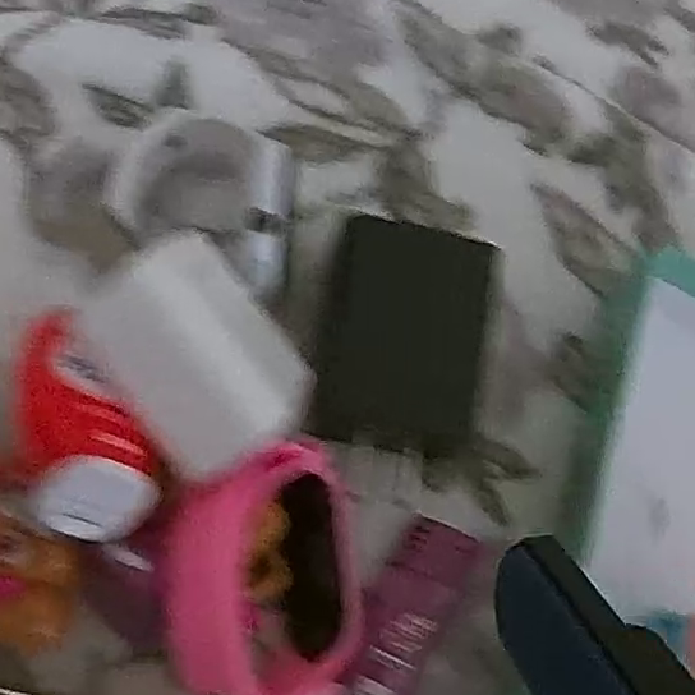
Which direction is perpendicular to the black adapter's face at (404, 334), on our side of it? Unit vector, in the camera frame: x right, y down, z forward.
x=0.22, y=-0.27, z=-0.94
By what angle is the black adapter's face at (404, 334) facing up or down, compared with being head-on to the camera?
up by 17 deg
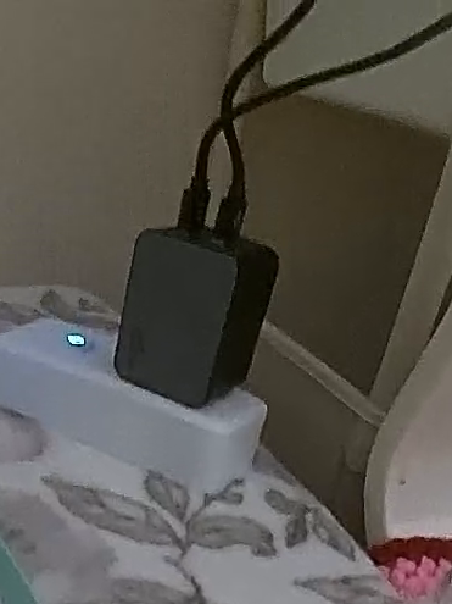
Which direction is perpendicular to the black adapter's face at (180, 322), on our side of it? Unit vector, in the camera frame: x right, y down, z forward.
x=-0.37, y=0.17, z=-0.91
